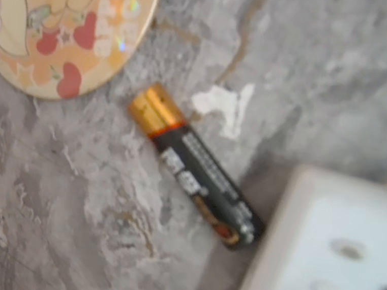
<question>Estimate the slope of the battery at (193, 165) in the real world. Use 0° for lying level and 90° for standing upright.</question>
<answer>2°</answer>
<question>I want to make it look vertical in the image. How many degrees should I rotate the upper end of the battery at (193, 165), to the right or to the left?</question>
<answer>turn it to the right by 36°</answer>
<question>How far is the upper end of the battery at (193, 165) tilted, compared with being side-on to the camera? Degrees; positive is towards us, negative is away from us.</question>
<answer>3</answer>
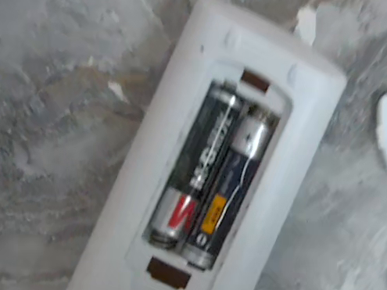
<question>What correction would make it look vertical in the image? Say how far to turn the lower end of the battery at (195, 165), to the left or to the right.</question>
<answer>turn it to the right by 24°</answer>
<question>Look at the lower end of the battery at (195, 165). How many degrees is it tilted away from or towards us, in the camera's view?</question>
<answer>towards us by 1°</answer>
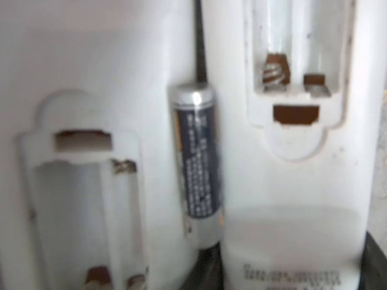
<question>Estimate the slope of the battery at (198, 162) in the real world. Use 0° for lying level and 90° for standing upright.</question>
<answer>1°</answer>
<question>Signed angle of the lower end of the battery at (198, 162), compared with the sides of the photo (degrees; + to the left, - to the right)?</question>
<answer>-5</answer>
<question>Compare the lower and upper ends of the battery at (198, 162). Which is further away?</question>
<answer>the lower end</answer>
